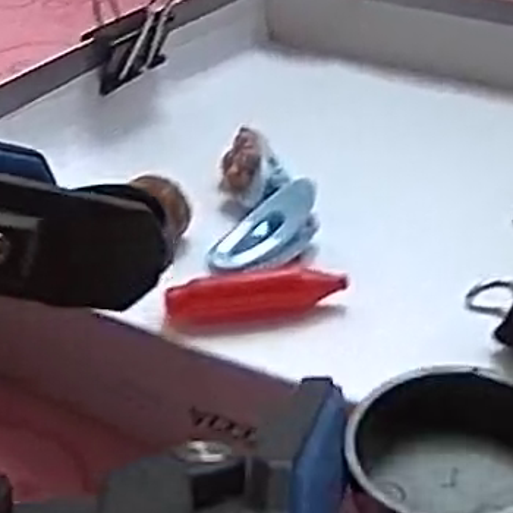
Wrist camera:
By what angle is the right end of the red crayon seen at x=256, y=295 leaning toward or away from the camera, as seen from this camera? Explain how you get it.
Ends: right x=348, y=282; left x=165, y=308
Axis, left to right (right, down, forward): (0.99, -0.14, 0.08)
Result: 4 deg away from the camera.

